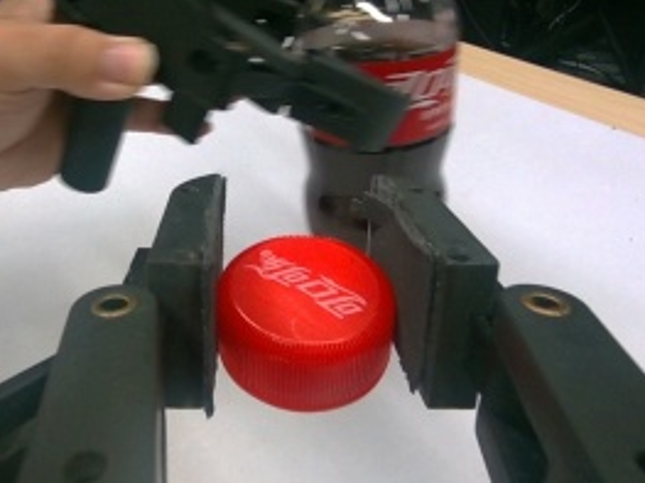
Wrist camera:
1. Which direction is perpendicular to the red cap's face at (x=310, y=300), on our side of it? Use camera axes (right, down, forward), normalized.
[0.12, -0.74, -0.67]
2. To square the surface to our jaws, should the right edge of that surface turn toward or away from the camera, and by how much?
turn it toward the camera by 2 degrees
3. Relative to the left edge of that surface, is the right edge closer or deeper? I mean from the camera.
deeper
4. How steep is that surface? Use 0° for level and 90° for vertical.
8 degrees
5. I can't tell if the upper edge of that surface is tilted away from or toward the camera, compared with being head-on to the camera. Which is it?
away from the camera
